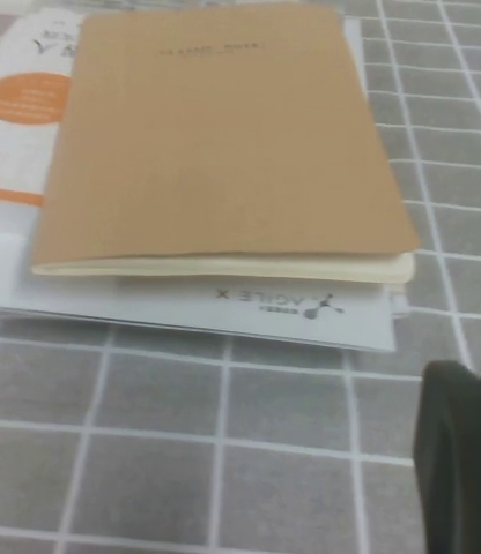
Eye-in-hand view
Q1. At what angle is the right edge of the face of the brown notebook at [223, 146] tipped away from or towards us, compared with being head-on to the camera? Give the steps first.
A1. Normal (right, down, forward): [-0.02, -0.70, -0.71]
Result: 4 deg towards us

